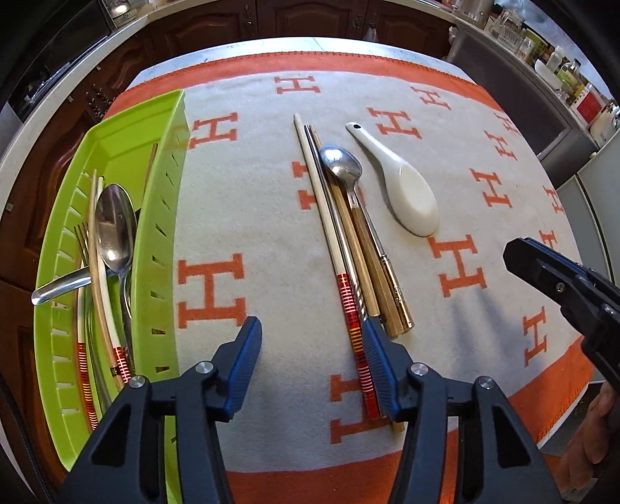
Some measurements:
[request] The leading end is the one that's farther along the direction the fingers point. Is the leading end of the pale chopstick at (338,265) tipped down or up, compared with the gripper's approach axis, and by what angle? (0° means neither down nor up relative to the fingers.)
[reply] 57 degrees up
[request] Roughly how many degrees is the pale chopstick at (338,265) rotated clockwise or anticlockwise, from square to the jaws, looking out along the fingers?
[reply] 14 degrees anticlockwise
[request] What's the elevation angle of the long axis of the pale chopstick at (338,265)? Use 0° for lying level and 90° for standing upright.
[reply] 0 degrees
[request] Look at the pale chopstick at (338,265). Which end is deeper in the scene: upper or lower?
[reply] upper
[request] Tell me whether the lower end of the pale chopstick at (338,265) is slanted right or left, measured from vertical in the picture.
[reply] right
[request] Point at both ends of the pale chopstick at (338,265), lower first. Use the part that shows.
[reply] (372,418) and (296,113)
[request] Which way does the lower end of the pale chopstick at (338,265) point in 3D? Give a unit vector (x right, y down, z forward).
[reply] (0.20, 0.92, -0.33)
